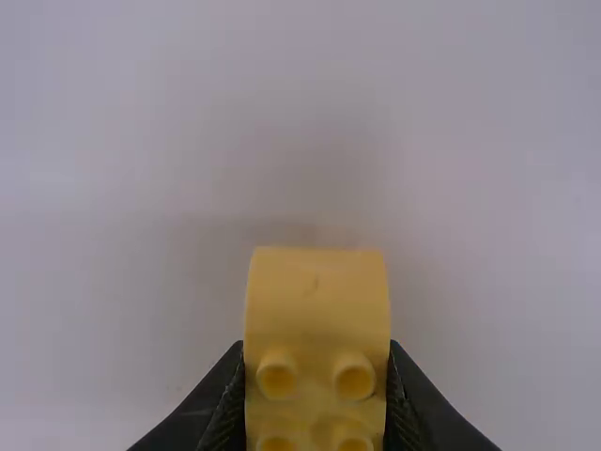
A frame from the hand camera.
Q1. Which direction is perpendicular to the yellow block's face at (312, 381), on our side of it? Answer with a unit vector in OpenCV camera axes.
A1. (-0.05, -0.02, -1.00)

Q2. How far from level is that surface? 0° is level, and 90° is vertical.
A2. 11 degrees

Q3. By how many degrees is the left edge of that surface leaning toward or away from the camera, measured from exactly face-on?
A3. Away from the camera by 1 degree

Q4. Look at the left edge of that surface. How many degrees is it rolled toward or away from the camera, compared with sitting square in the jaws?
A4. Away from the camera by 1 degree

